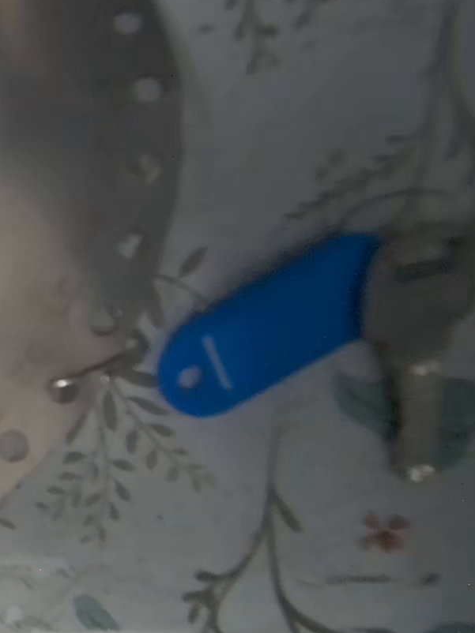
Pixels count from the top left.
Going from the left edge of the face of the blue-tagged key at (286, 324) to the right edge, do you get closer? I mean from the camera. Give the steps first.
Normal (right, down, forward): [0.63, 0.23, -0.75]
Result: no
